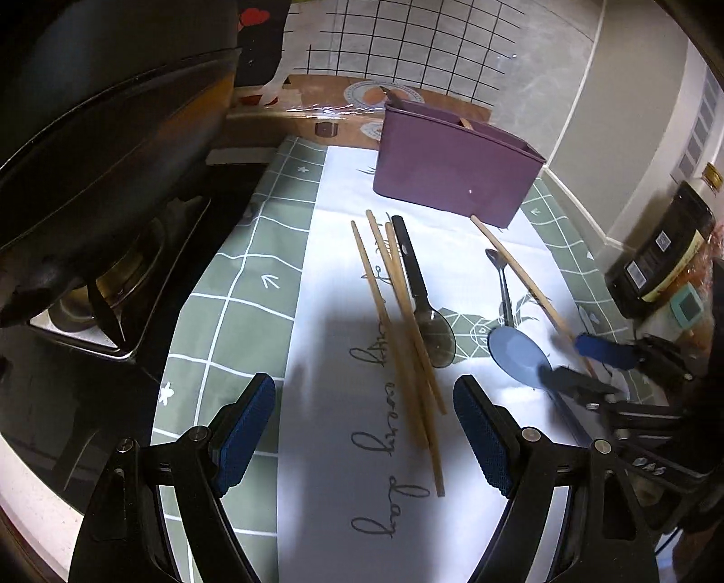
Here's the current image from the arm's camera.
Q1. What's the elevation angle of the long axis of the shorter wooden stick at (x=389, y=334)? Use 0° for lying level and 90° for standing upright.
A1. 1 degree.

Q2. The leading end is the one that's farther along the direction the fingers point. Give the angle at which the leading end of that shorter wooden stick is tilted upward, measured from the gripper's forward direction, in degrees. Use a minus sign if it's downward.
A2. 38

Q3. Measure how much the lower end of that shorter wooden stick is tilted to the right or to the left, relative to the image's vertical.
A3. To the right by 18 degrees.

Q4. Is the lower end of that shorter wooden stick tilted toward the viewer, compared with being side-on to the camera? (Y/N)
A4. Y

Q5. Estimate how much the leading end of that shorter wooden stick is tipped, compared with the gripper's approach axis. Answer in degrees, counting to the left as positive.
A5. 16

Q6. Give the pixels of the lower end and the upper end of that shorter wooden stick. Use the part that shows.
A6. (x=424, y=447) and (x=352, y=221)

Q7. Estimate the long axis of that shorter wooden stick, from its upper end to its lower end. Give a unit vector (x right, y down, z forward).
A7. (0.22, 0.76, -0.61)

